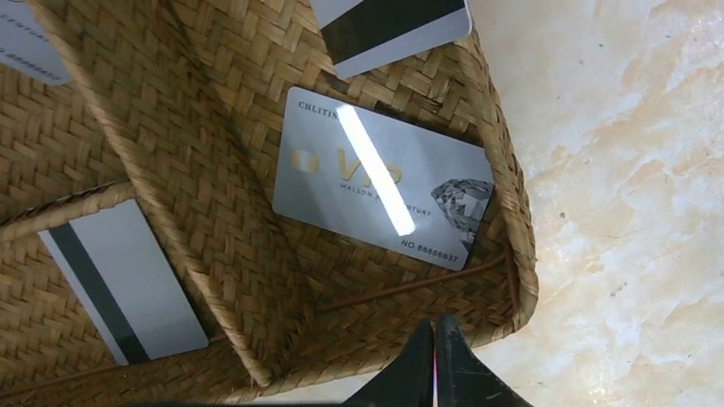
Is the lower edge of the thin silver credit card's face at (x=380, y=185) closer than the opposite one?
No.
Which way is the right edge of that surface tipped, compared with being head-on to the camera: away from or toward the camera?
Toward the camera.
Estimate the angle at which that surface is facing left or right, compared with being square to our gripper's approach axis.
7 degrees left.
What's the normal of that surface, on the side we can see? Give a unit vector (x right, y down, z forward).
(-0.25, 0.34, -0.90)
